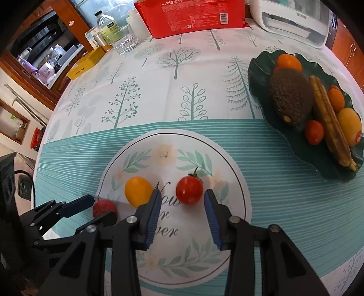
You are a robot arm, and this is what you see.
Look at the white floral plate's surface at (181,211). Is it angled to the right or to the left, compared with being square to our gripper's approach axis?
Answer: To the left
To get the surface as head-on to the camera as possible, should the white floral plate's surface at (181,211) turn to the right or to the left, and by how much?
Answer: Turn it 14 degrees to the right
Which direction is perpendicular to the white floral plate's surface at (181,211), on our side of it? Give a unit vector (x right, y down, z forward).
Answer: x=-0.24, y=-0.37, z=-0.90
